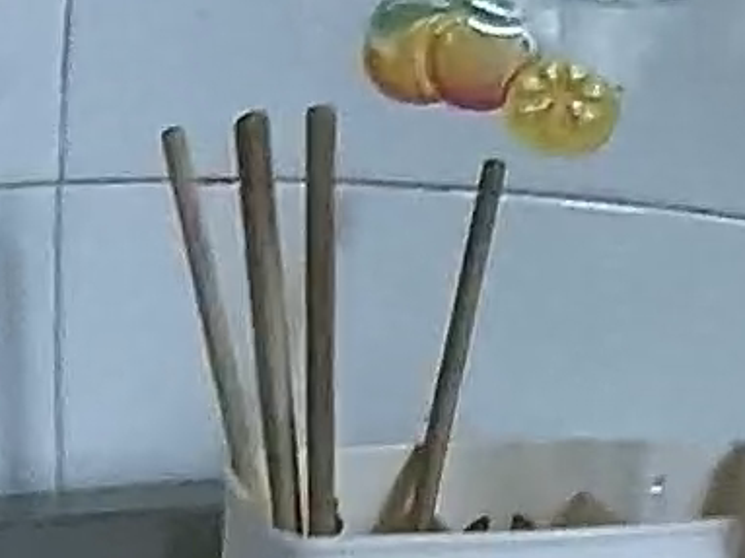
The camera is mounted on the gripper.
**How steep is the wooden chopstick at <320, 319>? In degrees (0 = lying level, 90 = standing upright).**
82 deg.

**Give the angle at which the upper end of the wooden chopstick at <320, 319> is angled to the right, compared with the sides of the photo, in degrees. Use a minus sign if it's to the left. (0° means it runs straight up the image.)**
0

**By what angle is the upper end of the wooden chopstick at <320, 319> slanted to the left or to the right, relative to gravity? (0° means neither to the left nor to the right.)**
Left by 4 deg.

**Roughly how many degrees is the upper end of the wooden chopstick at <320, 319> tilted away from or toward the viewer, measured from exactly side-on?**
Toward by 20 deg.

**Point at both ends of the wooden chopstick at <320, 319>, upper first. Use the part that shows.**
<321, 103> and <322, 535>

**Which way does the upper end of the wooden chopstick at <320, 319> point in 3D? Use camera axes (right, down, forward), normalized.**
[0.01, -0.96, -0.30]

